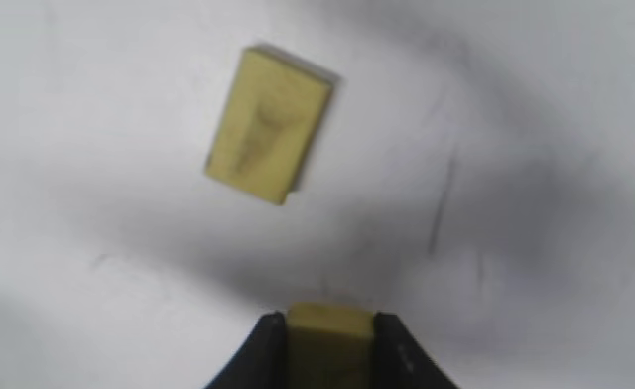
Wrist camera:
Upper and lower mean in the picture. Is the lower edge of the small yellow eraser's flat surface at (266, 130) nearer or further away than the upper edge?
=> Further away
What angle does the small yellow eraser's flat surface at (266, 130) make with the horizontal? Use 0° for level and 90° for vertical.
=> 3°
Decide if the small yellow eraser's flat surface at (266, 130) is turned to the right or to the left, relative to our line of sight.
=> To the left
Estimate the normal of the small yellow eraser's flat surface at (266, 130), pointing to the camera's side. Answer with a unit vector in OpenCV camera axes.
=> x=-0.08, y=0.37, z=-0.92
